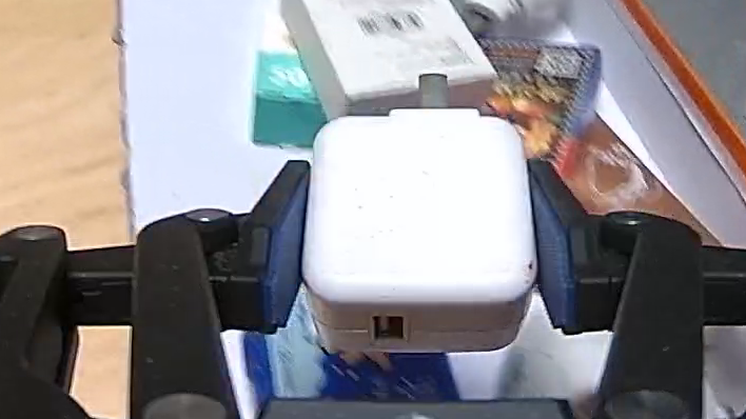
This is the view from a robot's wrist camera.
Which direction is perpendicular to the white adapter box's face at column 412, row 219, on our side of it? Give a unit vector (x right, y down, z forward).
x=-0.09, y=-0.51, z=-0.85
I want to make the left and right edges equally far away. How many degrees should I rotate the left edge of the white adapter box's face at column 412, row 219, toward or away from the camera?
turn it toward the camera by 3°
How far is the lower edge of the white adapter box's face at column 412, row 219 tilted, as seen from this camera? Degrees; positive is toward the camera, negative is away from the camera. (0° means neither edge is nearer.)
30
